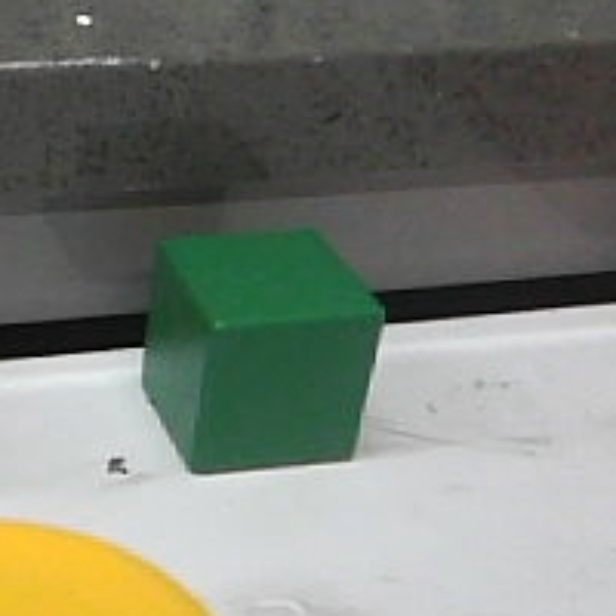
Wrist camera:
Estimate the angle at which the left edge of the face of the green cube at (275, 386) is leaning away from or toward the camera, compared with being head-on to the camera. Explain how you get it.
Normal (right, down, forward): [0.34, 0.48, -0.81]
Result: Toward by 22 deg
